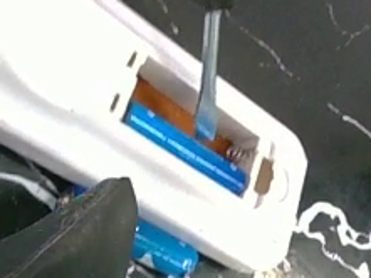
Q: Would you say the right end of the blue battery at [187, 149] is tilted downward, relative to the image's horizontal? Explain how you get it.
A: Ends: right [246, 186]; left [126, 111]
Result: Yep.
